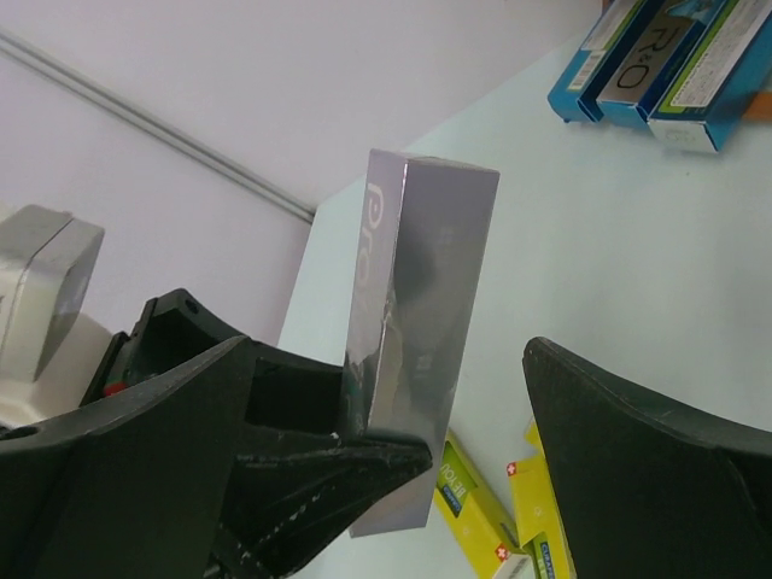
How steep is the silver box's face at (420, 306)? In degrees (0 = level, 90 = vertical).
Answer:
79 degrees
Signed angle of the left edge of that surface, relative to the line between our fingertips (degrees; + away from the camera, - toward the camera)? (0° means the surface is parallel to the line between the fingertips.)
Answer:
-14
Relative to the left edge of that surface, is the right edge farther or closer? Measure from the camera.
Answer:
farther
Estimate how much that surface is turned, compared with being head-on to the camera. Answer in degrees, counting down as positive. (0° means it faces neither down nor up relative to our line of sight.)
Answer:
22
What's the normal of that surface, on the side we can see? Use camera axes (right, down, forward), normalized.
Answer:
x=0.22, y=0.33, z=-0.92
